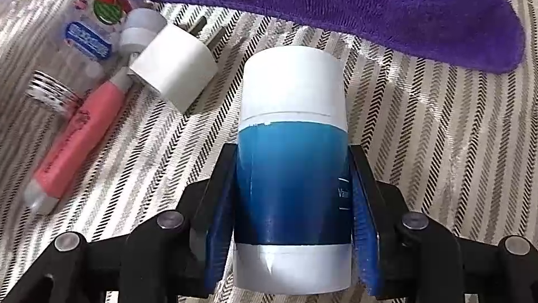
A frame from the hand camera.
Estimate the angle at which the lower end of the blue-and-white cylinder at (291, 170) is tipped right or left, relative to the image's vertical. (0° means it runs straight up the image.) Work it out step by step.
Ends: lower (288, 294); upper (295, 46)
Result: 2° left
